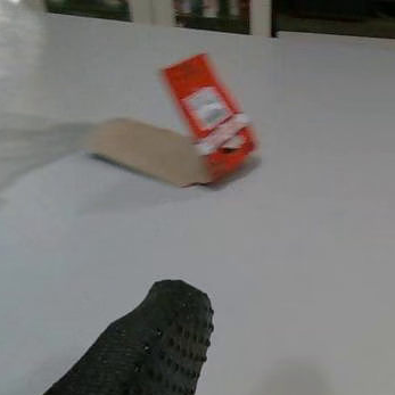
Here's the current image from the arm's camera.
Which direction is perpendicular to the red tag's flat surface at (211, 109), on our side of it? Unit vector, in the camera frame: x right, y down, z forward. (0.53, -0.21, -0.82)
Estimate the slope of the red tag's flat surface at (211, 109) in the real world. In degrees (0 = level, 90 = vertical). 57°
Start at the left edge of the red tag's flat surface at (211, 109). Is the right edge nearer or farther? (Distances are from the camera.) Farther
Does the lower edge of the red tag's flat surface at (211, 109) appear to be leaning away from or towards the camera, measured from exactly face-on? Towards the camera
